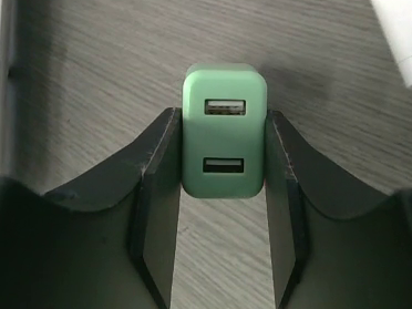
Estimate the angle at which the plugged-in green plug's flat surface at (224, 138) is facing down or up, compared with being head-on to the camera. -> 13 deg down
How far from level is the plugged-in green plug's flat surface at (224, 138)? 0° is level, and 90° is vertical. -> 41 deg
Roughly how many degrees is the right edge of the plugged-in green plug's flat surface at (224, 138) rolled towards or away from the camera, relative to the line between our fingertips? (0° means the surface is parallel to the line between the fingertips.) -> 5 deg away from the camera
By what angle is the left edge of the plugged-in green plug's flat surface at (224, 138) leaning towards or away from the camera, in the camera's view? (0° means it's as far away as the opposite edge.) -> 4 deg towards the camera
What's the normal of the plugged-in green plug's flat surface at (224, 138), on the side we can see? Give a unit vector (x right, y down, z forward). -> [0.02, 0.25, -0.97]
